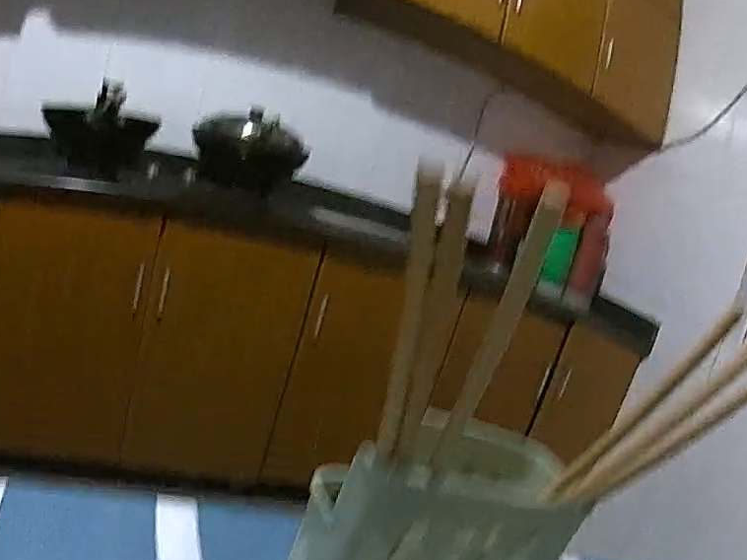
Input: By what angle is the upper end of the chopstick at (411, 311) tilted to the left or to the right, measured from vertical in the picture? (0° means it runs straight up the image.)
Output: 9° right.
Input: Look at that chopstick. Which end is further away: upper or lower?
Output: Lower.
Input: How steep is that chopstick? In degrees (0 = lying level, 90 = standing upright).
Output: 62°.
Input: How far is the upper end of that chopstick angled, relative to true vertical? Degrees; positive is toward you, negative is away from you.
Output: 27
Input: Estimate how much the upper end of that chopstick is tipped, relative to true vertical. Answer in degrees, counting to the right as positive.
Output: -9
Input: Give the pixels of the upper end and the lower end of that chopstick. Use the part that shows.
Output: (430, 166) and (384, 456)
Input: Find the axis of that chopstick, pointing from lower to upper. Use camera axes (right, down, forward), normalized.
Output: [0.10, -0.83, -0.54]
